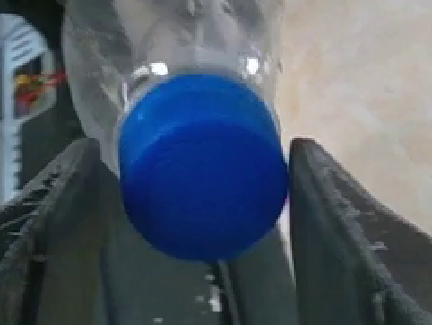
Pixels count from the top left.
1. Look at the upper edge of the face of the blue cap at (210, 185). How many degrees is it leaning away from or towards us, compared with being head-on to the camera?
25° towards us
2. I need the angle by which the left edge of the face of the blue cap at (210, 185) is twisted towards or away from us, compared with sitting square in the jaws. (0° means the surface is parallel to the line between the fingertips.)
6° towards us
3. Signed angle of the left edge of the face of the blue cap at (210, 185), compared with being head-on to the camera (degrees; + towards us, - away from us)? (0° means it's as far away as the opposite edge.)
7
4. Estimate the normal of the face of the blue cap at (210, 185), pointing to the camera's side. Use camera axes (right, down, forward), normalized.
[0.12, 0.39, -0.91]
